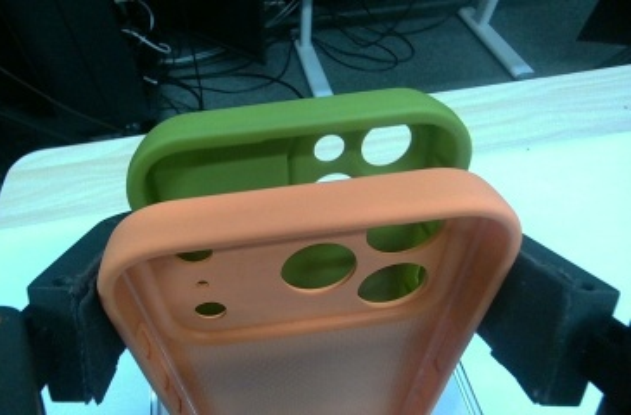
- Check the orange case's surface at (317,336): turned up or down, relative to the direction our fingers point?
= Down
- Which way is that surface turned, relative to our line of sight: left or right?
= Right
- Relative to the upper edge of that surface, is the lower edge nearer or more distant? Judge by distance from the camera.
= More distant
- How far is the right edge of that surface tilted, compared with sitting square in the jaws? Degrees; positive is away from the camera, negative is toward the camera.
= 3
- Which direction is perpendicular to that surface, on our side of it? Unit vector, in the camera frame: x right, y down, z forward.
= (0.17, 0.59, -0.79)
